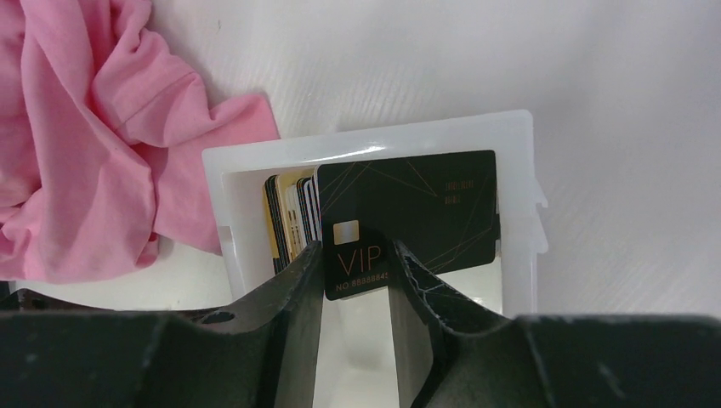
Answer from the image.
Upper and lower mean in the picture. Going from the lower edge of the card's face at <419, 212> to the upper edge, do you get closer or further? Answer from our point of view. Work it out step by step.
Normal (right, down, forward): [0.23, 0.22, -0.95]
Result: Closer.
